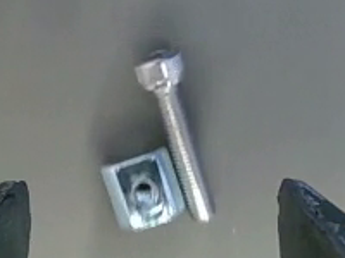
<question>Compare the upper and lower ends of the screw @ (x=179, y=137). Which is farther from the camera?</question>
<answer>lower</answer>
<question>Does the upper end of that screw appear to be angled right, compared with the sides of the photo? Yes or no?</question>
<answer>no</answer>
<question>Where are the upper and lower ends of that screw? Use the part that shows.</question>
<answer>(x=155, y=52) and (x=203, y=222)</answer>
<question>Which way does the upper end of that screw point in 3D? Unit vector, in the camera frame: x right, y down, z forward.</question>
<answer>[-0.26, -0.92, -0.30]</answer>
